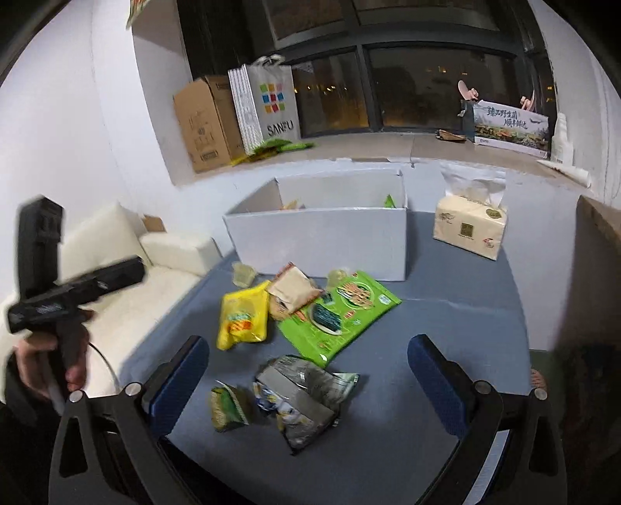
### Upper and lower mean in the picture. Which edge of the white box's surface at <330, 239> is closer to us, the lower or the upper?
the upper edge

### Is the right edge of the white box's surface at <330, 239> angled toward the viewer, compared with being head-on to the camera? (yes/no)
yes

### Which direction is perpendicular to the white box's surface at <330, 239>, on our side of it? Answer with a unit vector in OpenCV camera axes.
[-0.30, 0.57, -0.77]

